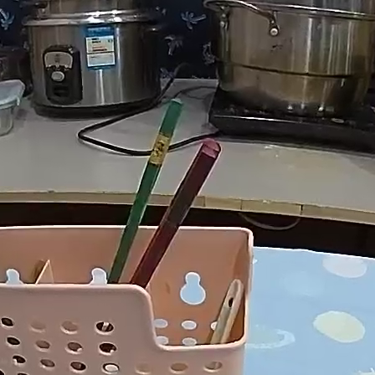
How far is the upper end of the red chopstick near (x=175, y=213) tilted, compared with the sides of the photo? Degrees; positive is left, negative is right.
-28
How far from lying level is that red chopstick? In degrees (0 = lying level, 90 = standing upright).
63 degrees
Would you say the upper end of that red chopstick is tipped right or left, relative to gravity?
right
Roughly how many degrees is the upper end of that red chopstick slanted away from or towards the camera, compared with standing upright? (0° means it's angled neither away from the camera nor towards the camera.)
towards by 7 degrees
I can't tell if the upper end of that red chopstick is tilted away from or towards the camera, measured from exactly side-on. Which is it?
towards
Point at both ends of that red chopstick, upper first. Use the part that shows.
(x=215, y=140) and (x=136, y=286)
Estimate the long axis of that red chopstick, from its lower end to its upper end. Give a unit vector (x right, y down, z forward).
[0.43, -0.80, -0.43]
